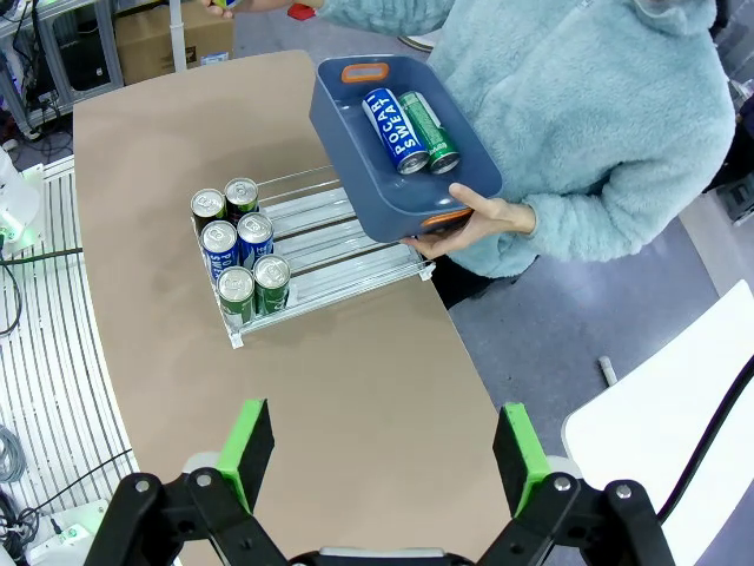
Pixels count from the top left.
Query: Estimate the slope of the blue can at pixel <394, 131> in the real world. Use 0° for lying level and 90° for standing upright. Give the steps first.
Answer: Ends: lower <417, 170>; upper <371, 91>
Axis, upper to lower (right, down, forward): [0.41, 0.88, -0.23]
Up: [0.24, -0.38, -0.89]
Result: 2 degrees
